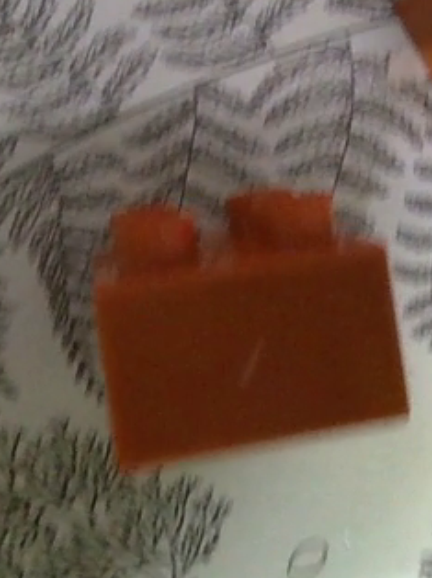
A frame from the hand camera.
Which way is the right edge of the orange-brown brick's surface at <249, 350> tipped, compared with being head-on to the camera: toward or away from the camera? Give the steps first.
Normal (right, down, forward): (0.17, 0.18, -0.97)
Result: Away from the camera.
